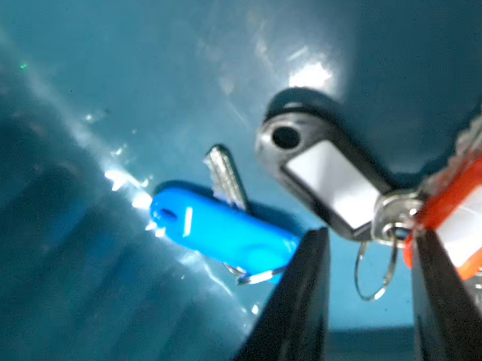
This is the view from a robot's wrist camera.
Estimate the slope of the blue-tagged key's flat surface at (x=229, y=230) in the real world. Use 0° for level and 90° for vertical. 10°
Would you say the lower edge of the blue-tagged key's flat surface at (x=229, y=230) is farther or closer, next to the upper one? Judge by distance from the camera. Farther
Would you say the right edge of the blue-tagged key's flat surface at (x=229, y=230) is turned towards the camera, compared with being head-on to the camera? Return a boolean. True
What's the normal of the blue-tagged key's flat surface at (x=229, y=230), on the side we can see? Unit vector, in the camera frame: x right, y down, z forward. [-0.36, 0.62, -0.70]
